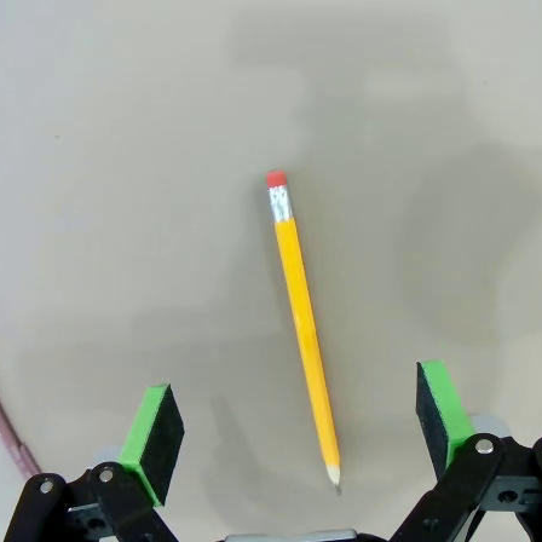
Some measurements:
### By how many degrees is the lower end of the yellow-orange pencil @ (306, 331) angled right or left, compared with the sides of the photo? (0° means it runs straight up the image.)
right by 11°

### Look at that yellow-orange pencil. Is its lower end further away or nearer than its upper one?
further away

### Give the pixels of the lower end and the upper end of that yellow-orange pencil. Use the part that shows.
(337, 492) and (274, 171)

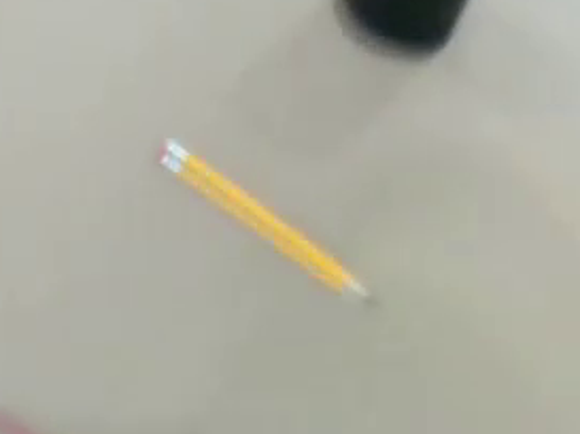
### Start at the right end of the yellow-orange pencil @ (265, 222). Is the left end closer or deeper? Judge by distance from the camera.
deeper

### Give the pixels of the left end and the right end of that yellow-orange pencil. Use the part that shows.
(162, 149) and (365, 300)

